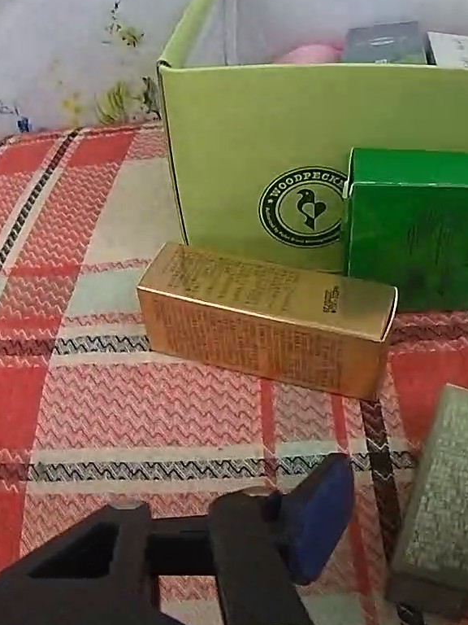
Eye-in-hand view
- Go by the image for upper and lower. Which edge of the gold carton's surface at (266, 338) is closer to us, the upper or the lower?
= the upper edge
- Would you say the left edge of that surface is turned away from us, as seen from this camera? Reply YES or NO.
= YES
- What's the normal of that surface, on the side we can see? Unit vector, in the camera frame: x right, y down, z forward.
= [-0.35, 0.65, -0.68]
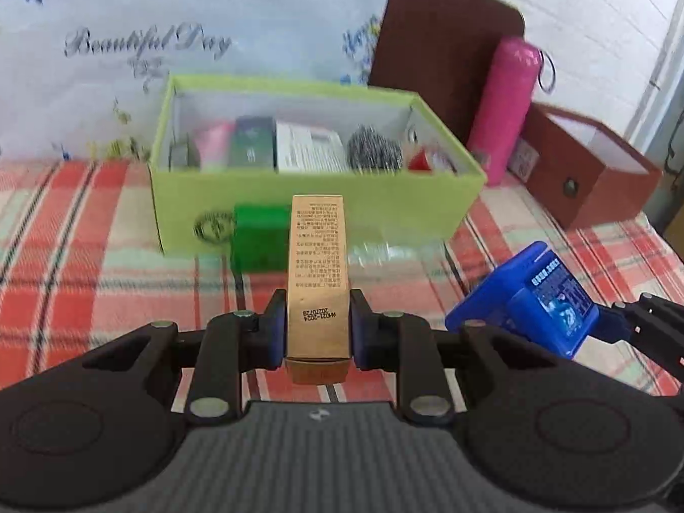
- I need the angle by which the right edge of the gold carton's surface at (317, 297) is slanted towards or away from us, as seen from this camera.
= towards us by 3 degrees
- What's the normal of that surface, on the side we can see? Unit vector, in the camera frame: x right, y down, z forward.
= [0.01, -0.59, -0.81]
